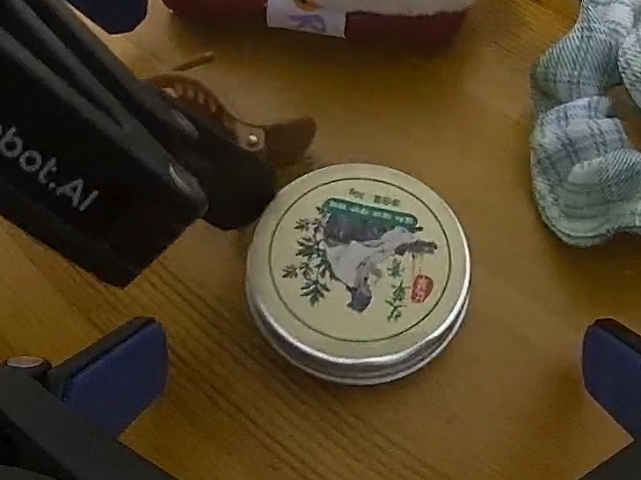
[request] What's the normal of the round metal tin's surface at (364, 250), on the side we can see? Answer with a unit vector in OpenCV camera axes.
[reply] x=-0.25, y=-0.60, z=-0.76
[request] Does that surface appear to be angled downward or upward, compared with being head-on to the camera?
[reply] up
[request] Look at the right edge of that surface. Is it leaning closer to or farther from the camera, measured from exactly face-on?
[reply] closer
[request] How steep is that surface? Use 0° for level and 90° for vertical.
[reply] 16°
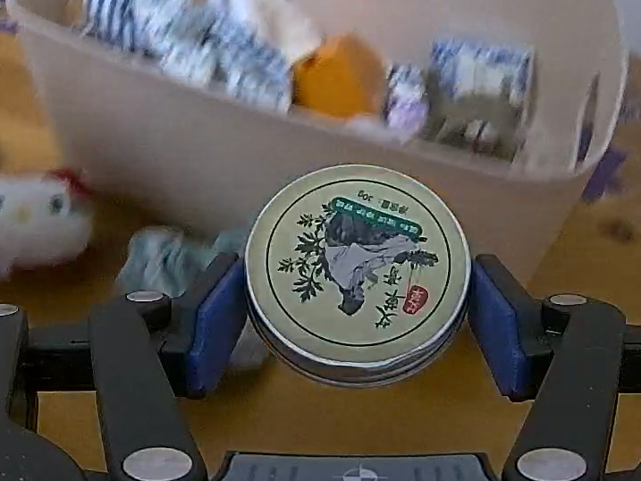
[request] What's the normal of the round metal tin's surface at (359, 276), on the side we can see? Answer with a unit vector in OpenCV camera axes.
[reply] x=-0.07, y=-0.34, z=-0.94
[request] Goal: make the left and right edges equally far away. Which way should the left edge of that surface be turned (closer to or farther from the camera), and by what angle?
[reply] turn it closer to the camera by 1°
